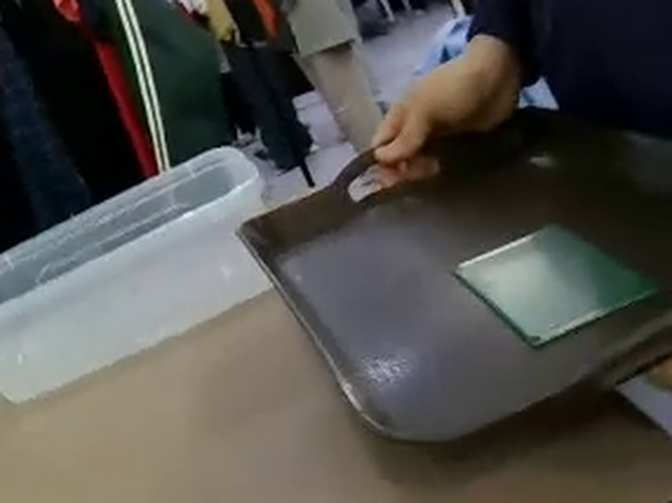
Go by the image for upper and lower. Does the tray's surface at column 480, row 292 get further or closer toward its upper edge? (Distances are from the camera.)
further
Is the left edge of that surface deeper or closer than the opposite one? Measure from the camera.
deeper
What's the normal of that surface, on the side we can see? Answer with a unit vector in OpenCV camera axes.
[-0.35, -0.86, -0.38]
